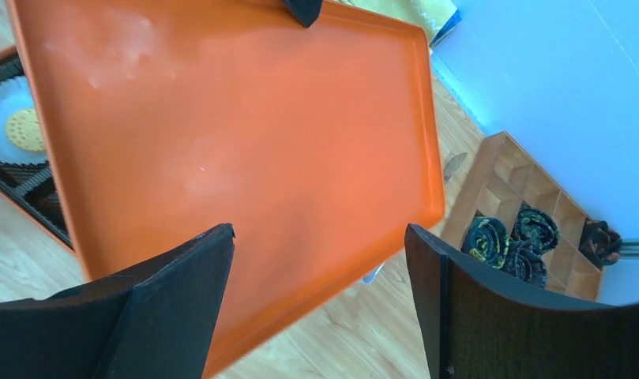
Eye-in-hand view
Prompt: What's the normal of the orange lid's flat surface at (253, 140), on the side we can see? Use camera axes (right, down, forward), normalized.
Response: (0.70, 0.00, -0.71)

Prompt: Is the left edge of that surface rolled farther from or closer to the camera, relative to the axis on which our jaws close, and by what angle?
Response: closer by 47 degrees

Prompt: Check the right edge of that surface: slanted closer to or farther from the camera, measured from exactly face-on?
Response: farther

